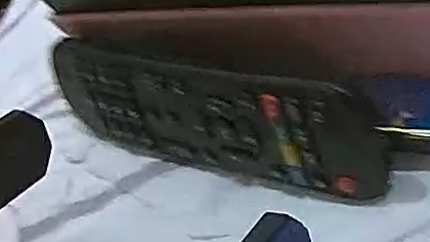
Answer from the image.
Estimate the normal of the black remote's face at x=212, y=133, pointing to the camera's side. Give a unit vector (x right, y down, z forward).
x=-0.57, y=0.61, z=-0.55
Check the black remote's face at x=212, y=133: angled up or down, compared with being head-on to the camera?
down
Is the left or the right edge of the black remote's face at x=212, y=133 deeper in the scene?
left
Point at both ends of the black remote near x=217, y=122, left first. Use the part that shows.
x=48, y=74 and x=392, y=161
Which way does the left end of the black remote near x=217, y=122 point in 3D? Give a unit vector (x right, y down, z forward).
x=-0.77, y=-0.17, z=0.61
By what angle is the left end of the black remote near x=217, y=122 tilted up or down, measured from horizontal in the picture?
14 degrees up
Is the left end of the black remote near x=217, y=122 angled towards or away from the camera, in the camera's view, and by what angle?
41 degrees away
